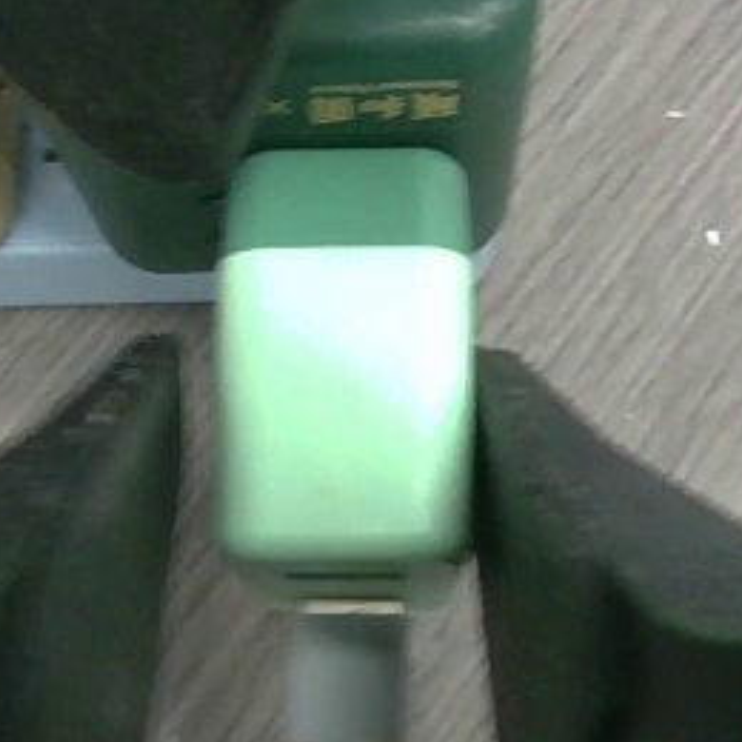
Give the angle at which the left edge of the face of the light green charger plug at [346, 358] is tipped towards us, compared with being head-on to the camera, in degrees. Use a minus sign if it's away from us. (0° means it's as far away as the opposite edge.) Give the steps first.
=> Normal (right, down, forward): x=-0.04, y=-0.18, z=-0.98
Result: -3
